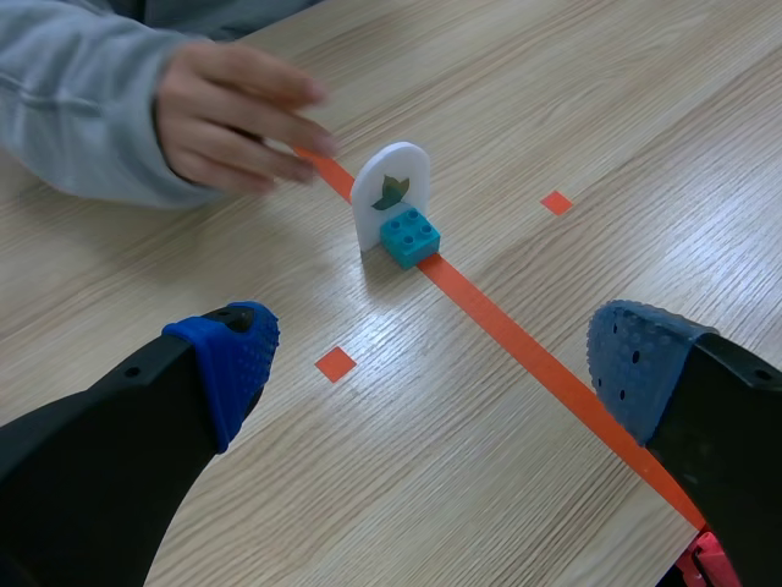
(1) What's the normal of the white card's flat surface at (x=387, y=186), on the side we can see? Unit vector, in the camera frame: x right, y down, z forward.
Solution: [0.59, 0.68, -0.44]
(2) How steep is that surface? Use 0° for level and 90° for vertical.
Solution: 89 degrees.
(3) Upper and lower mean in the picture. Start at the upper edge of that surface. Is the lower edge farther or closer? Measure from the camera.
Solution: Farther.
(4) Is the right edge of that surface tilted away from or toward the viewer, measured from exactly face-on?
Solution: Away.
